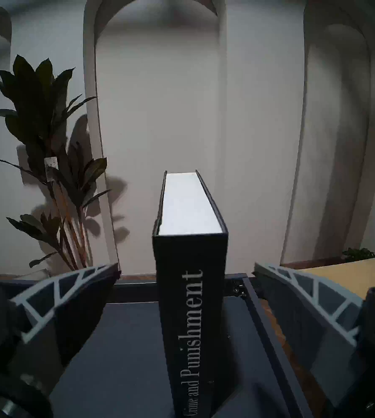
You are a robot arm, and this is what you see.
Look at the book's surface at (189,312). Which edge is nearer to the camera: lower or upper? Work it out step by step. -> Normal (right, down, forward): (0.03, 0.38, -0.93)
Result: the upper edge
